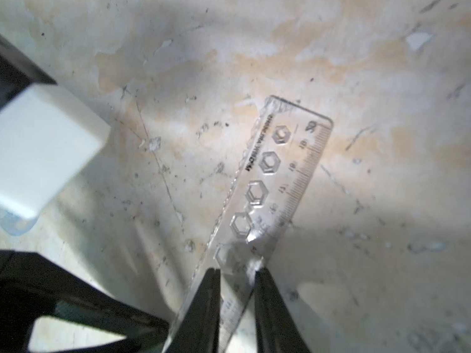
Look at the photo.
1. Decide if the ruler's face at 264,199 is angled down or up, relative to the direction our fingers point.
Up
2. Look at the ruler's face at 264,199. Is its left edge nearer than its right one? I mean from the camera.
No
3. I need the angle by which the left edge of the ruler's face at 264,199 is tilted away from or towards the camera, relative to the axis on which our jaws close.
23° away
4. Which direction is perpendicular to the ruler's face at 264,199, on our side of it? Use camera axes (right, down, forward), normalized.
(-0.39, 0.05, -0.92)
